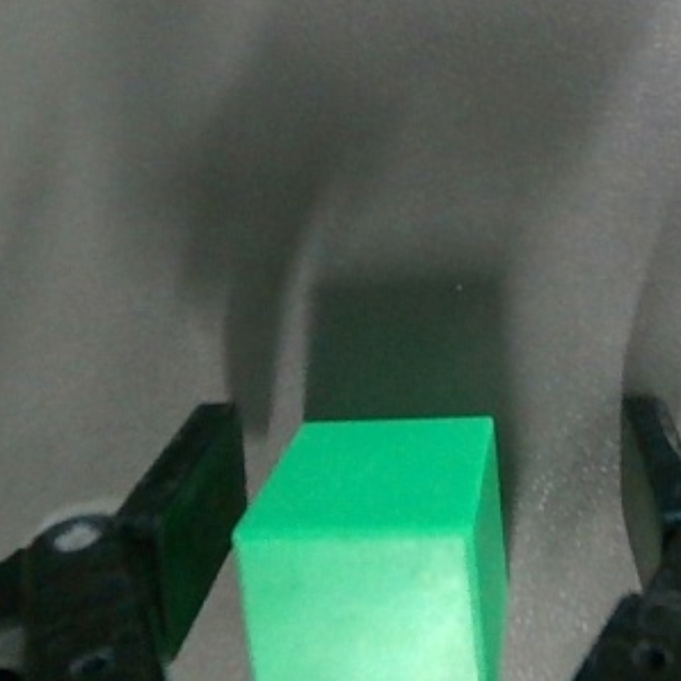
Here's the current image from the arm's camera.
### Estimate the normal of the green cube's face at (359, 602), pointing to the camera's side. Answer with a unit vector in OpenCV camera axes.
x=-0.22, y=0.23, z=-0.95

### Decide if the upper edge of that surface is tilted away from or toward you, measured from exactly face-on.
Toward

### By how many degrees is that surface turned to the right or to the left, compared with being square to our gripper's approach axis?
3° left

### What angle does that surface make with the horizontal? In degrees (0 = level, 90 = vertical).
7°

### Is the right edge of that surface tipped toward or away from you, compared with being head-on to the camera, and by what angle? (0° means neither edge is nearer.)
12° toward

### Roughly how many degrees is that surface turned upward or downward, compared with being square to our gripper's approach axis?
4° up

